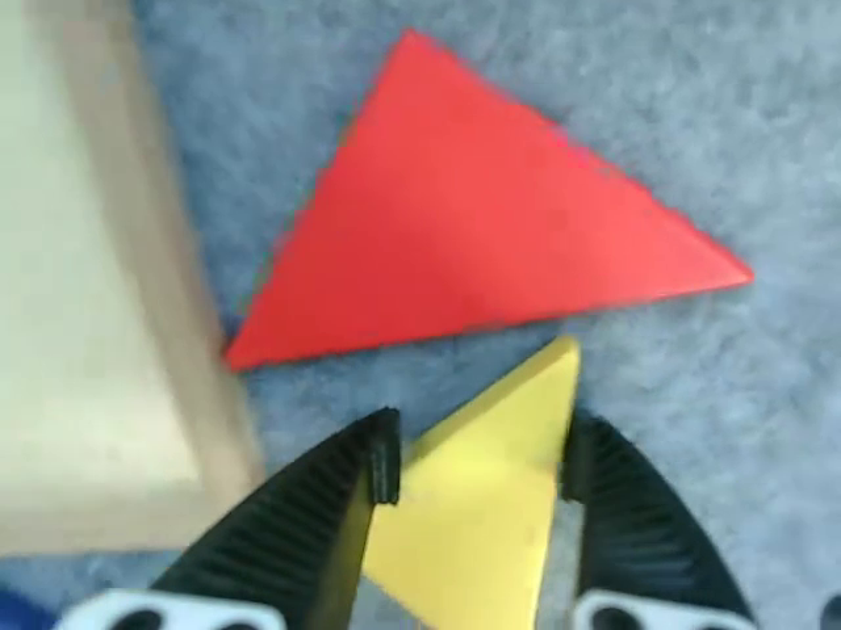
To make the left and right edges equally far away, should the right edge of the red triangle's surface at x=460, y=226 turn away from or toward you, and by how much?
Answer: Turn it 1 degree away from me.
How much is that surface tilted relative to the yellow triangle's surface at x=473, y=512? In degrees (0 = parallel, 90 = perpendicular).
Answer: 1 degree.
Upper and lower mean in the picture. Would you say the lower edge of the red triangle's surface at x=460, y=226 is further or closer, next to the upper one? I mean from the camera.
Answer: Further.
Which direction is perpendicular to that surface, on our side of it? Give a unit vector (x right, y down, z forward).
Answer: [-0.08, 0.38, -0.92]
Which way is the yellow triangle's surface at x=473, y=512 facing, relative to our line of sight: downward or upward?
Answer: Down.
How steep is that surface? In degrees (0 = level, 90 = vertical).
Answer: 3 degrees.
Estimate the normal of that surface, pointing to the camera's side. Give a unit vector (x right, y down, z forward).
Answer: [-0.10, 0.38, -0.92]
